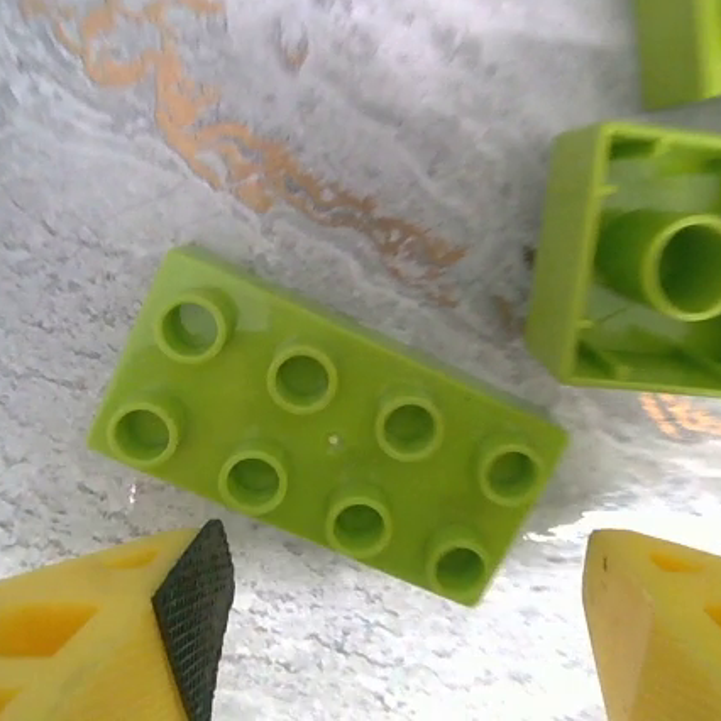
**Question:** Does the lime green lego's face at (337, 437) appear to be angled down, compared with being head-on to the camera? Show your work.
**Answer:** Normal (right, down, forward): [0.01, 0.25, -0.97]
Result: yes

